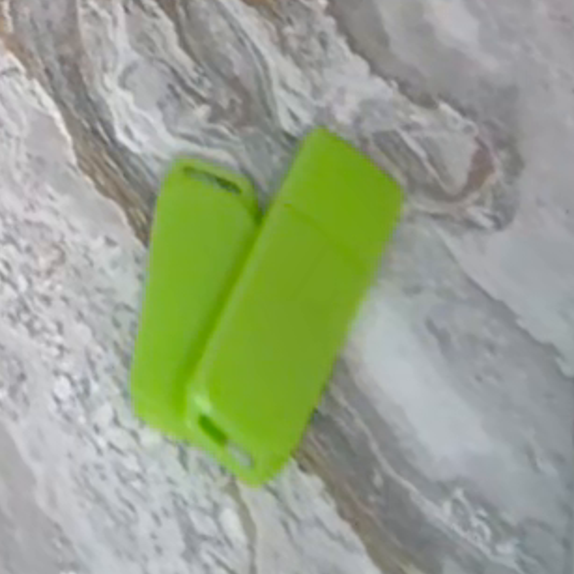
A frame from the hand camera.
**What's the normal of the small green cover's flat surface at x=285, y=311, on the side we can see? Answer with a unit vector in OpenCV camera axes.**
[0.33, -0.09, -0.94]

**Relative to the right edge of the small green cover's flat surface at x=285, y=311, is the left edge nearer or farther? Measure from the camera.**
nearer

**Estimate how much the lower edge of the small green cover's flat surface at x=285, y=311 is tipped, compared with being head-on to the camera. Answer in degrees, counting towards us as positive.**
5

